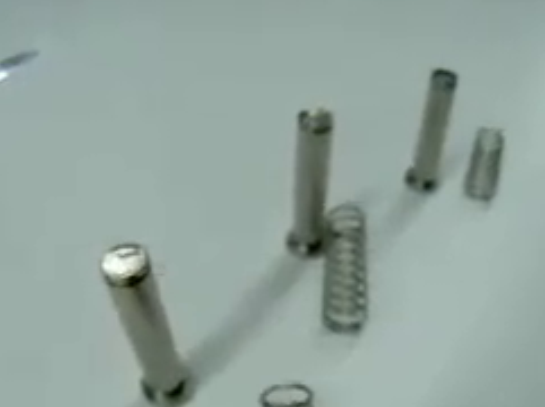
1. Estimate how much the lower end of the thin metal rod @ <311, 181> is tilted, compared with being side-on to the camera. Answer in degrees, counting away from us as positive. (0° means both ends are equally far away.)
38
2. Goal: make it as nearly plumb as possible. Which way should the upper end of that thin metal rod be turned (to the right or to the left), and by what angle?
0°.
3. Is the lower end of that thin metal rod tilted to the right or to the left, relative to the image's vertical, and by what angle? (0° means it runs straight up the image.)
4° to the left.
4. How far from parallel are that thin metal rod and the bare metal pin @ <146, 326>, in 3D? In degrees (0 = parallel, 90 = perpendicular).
2°.
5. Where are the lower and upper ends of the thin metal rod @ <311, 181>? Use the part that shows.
<306, 255> and <316, 109>
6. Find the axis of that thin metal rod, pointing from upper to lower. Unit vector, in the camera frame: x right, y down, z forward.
x=0.00, y=0.77, z=0.64
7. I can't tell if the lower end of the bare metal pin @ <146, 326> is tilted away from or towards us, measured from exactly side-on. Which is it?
Away from us.
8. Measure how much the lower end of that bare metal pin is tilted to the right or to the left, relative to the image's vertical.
19° to the right.
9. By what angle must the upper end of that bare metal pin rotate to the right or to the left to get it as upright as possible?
0°.
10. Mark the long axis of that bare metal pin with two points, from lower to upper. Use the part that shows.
<176, 405> and <119, 245>
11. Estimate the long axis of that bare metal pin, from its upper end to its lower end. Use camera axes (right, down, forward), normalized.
x=0.01, y=0.78, z=0.62
